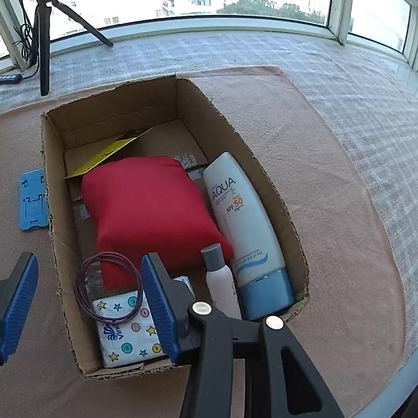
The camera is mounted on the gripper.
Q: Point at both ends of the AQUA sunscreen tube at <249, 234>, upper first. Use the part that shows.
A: <215, 157> and <273, 314>
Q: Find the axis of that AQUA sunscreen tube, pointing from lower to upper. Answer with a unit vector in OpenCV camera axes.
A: [-0.34, -0.86, 0.39]
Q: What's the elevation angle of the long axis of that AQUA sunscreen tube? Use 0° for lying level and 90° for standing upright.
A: 2°
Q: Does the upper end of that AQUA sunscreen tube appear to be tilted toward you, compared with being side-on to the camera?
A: nope
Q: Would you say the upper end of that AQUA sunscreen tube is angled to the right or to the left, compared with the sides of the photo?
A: to the left
